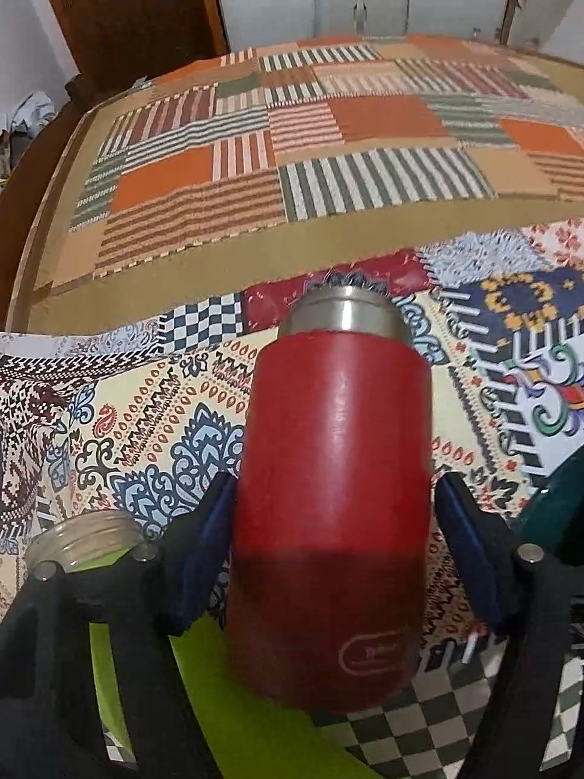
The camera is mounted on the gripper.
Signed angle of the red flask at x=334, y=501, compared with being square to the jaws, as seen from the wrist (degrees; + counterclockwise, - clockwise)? -2
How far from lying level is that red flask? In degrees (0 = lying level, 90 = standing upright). 0°
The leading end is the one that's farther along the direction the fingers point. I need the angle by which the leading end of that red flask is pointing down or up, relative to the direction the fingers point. 56° up
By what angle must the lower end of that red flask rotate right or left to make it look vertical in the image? turn it 2° right
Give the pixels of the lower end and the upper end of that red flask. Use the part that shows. x=327, y=710 and x=341, y=287
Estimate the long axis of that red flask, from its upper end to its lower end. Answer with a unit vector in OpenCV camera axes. x=-0.07, y=0.95, z=-0.30
